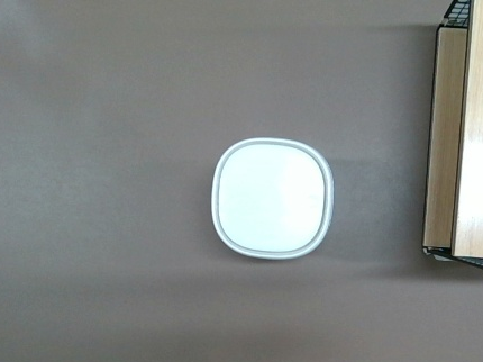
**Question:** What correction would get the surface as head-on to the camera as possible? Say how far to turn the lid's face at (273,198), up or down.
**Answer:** Turn it 3° down.

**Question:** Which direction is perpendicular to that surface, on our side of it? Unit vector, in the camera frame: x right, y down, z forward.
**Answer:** x=-0.17, y=-0.09, z=-0.98

